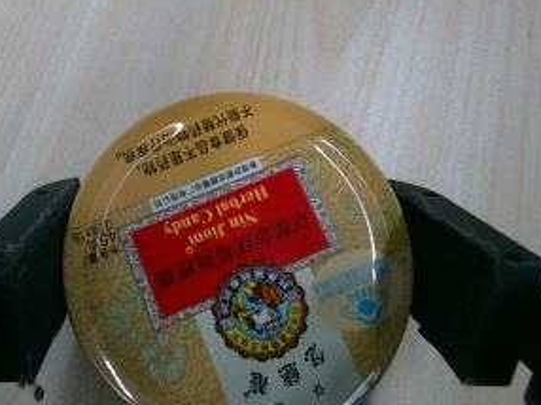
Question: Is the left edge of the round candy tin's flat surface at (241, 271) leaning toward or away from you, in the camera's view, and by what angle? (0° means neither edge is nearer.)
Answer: Toward me by 5°

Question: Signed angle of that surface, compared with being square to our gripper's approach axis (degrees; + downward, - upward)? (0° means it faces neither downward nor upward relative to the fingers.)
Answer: -31

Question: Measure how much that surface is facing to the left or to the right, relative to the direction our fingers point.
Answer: To the left by 1°

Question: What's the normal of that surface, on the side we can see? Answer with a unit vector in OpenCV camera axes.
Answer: x=0.16, y=-0.17, z=-0.97

